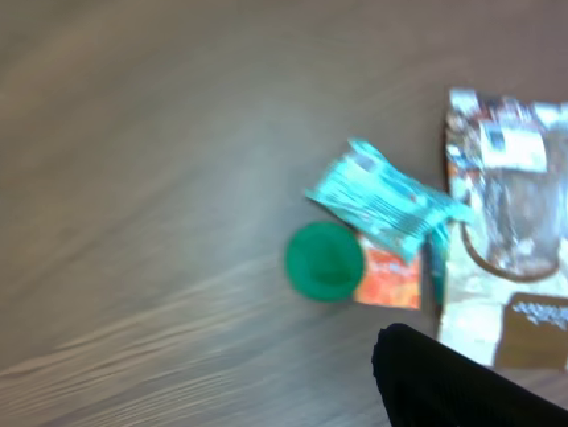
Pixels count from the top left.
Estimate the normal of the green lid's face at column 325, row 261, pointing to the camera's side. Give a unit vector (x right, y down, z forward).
[-0.02, -0.05, -1.00]

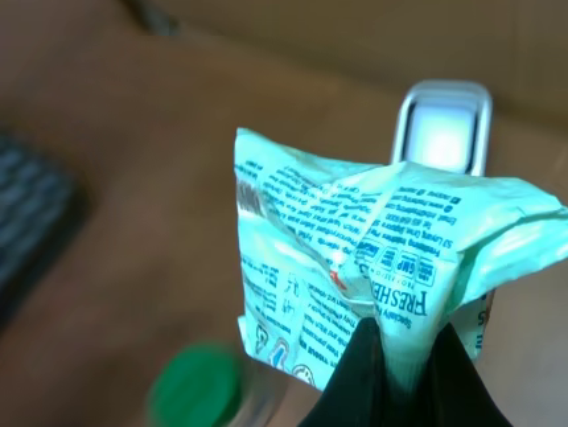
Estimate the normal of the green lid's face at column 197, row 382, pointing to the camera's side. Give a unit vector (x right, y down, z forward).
[-0.42, -0.44, -0.79]

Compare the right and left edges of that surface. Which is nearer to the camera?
The right edge.

